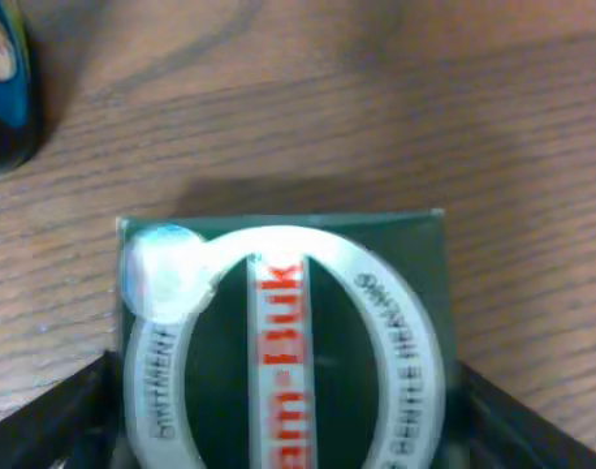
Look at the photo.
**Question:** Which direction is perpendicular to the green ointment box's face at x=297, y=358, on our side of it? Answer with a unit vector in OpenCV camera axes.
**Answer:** [0.07, -0.14, -0.99]

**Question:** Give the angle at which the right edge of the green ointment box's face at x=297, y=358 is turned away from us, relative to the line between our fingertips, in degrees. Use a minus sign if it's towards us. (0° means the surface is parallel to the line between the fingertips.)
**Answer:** 2

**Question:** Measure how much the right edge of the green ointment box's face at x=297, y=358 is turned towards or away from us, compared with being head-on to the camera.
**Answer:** 4 degrees away from us

